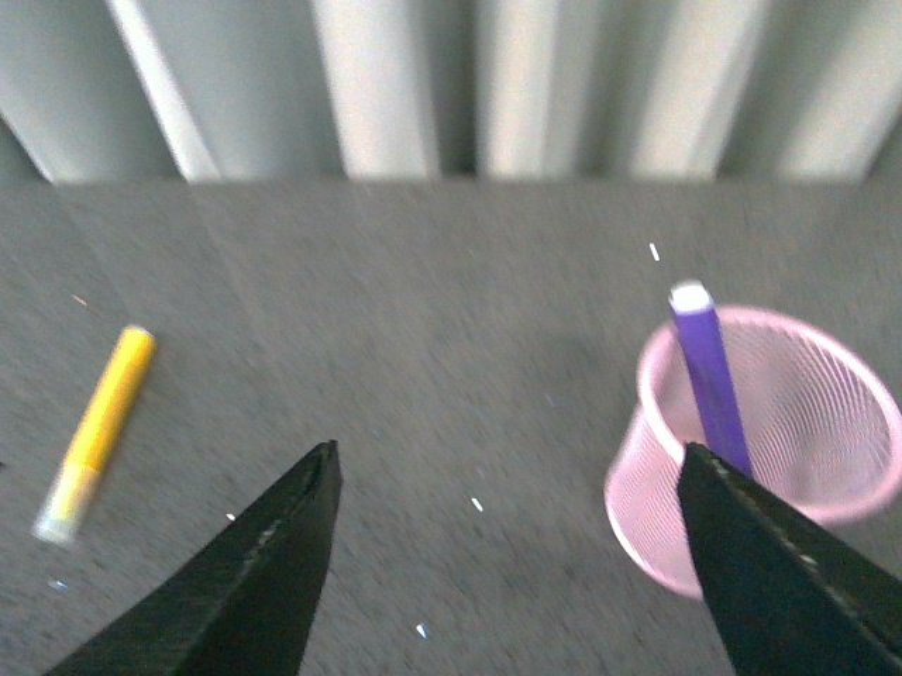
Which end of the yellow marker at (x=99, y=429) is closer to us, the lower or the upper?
lower
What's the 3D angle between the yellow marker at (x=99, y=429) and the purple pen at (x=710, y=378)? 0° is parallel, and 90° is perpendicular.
64°
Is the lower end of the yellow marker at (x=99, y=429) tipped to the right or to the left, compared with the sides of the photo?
left
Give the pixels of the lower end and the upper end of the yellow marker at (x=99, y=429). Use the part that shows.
(x=49, y=541) and (x=143, y=328)
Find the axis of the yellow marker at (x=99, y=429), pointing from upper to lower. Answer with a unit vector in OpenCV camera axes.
[0.01, 0.77, -0.64]
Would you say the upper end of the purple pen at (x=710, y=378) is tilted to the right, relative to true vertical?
no
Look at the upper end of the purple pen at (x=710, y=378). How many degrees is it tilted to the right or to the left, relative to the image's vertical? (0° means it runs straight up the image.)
left by 14°
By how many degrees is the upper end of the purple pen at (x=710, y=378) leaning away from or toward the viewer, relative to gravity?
away by 7°
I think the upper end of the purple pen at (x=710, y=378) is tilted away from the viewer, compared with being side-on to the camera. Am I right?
no
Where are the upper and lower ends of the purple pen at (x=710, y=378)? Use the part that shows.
(x=686, y=281) and (x=736, y=478)
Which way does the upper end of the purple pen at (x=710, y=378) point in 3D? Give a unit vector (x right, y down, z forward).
[-0.38, -0.85, -0.35]
